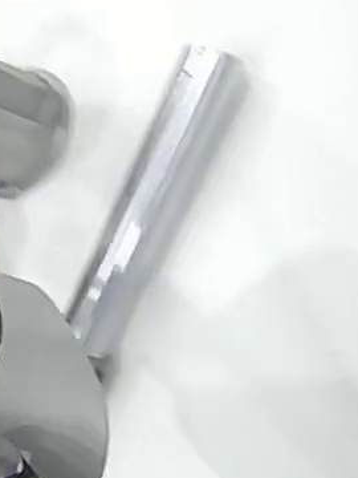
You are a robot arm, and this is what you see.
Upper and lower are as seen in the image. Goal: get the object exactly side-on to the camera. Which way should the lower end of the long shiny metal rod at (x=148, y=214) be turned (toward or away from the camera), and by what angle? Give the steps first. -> Ends: lower (x=76, y=356); upper (x=226, y=53)
Axis, upper to lower (right, down, forward): (-0.43, 0.90, 0.06)
Result: turn it 3° toward the camera
